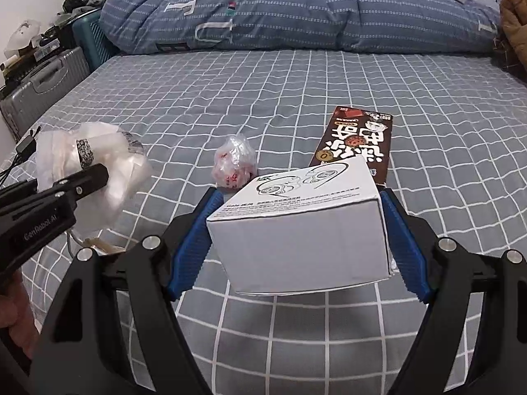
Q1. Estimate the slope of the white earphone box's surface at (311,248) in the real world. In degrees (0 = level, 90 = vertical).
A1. 45°

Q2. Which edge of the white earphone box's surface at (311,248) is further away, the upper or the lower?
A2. the lower edge

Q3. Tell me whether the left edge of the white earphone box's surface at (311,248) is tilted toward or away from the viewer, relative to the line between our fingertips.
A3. away from the viewer

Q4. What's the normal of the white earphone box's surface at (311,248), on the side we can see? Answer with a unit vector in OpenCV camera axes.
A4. (-0.30, 0.09, -0.95)

